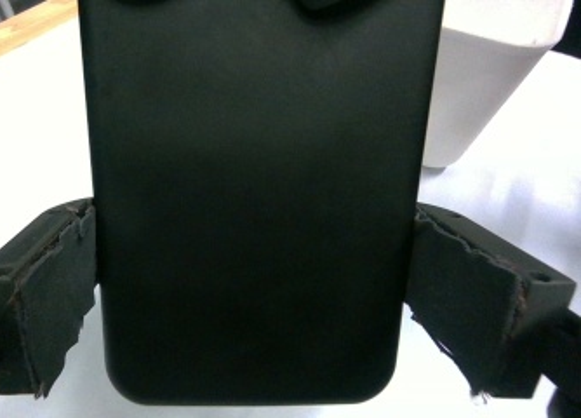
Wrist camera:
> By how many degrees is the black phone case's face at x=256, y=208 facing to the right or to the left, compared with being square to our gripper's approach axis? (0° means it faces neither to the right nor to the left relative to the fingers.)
2° left
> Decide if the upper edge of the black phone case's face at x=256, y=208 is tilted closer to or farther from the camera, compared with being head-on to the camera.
closer
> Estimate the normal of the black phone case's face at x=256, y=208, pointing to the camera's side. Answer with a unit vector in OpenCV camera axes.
(0.17, 0.20, -0.96)
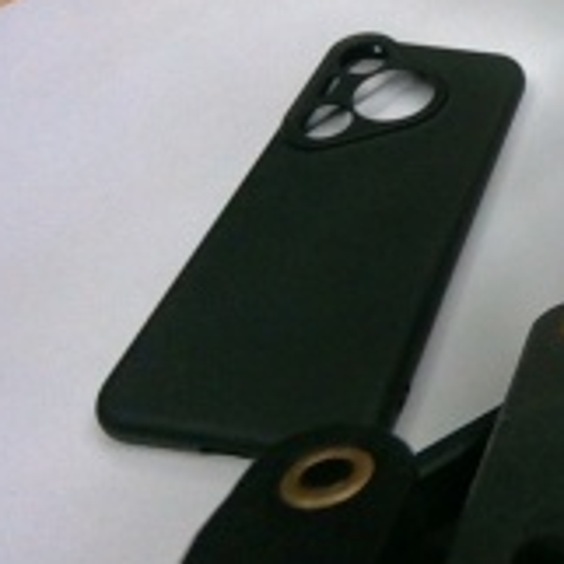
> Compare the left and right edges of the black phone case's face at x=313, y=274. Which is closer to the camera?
right
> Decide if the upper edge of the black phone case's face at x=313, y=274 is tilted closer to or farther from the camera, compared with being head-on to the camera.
farther
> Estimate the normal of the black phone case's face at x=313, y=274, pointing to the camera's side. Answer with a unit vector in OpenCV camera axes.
(-0.31, -0.57, -0.76)
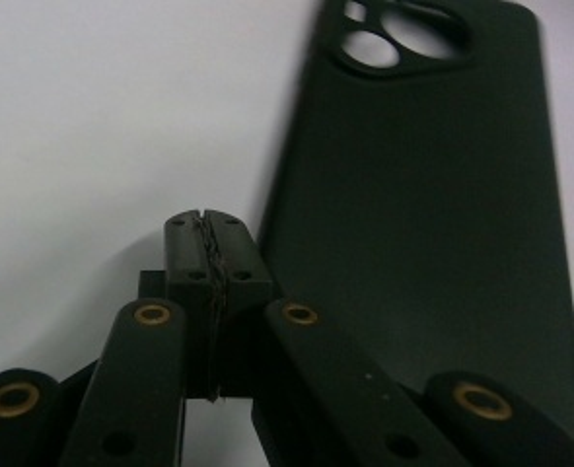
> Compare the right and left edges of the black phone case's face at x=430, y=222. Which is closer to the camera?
left
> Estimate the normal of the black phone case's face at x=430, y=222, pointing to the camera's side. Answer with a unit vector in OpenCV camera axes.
(0.27, -0.39, -0.88)
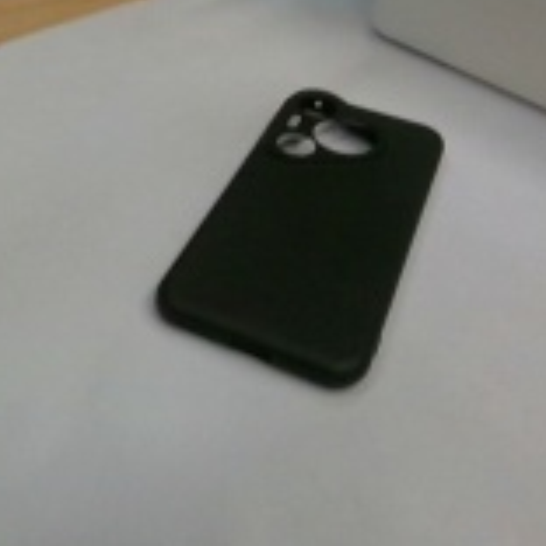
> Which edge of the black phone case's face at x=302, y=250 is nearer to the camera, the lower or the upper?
lower
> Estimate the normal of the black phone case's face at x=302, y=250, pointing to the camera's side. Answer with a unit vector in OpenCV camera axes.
(0.15, -0.69, -0.70)
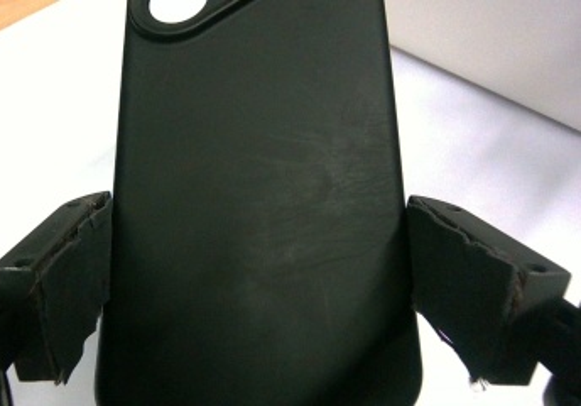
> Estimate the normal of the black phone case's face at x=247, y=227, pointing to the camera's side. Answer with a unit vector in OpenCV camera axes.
(0.13, -0.18, -0.97)
